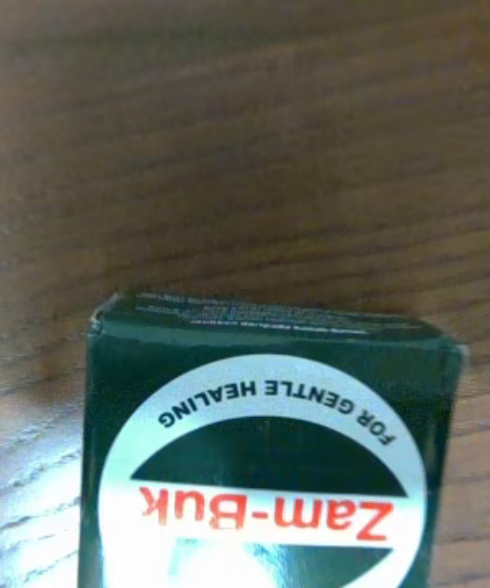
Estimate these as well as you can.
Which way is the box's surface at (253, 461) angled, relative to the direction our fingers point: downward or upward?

Upward.

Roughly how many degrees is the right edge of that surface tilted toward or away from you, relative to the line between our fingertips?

Away from me by 1 deg.

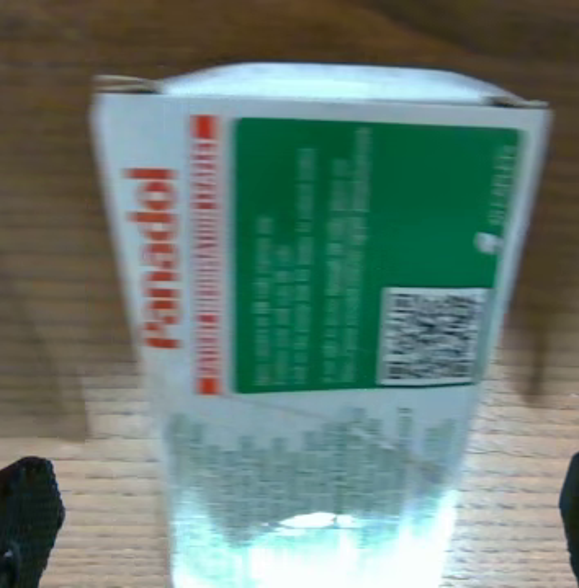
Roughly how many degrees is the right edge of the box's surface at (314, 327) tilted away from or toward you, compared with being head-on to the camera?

Away from me by 8 deg.

